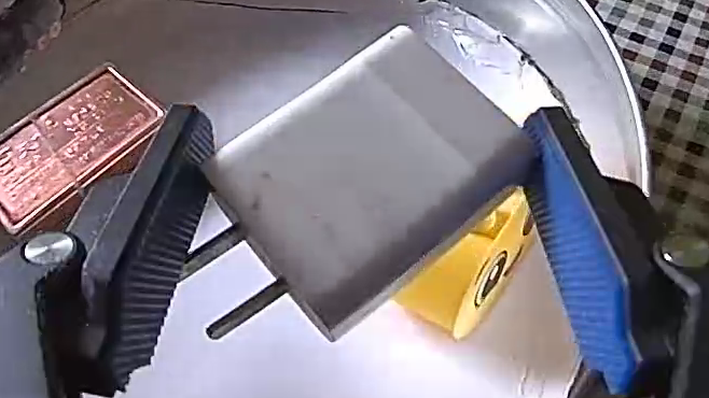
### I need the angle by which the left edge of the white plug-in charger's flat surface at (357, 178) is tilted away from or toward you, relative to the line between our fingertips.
2 deg away.

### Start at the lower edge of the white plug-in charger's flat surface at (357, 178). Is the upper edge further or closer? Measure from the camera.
Further.

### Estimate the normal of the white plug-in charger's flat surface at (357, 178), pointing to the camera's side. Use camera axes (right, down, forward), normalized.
(-0.04, -0.36, -0.93)

